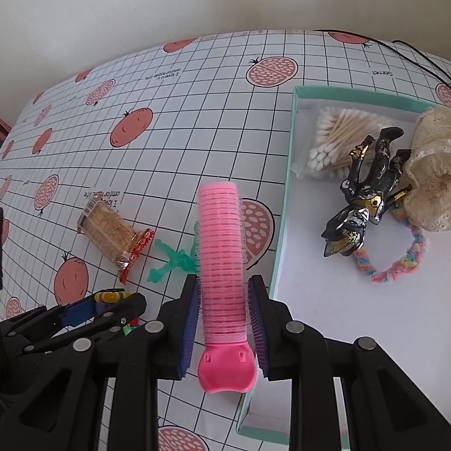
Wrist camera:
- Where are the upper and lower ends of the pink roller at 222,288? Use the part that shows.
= 217,182 and 228,393
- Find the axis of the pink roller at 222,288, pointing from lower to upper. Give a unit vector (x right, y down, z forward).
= (-0.06, -0.97, 0.22)
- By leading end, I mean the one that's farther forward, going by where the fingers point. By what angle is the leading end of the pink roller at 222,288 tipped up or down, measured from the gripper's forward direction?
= up by 61 degrees
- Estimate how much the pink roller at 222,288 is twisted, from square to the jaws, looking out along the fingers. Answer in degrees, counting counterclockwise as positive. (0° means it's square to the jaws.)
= 4
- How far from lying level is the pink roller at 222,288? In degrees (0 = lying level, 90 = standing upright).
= 7 degrees
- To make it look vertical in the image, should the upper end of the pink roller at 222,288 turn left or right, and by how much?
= turn it right by 3 degrees
